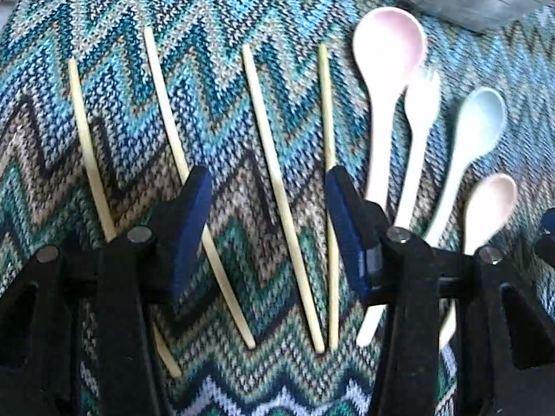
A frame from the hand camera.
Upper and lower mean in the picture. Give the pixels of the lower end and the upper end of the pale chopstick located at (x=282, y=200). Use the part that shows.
(x=321, y=352) and (x=244, y=45)
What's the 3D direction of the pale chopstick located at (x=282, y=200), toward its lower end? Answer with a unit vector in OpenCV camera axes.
[0.24, 0.96, 0.14]
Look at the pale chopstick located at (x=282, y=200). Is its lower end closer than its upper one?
no
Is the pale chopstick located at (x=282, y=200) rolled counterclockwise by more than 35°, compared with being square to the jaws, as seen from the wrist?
no
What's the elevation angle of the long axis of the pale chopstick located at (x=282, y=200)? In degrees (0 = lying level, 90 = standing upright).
1°
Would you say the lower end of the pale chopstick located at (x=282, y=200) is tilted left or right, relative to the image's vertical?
right
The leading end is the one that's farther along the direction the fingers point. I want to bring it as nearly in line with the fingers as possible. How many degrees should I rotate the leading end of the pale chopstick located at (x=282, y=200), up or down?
turn it 61° down
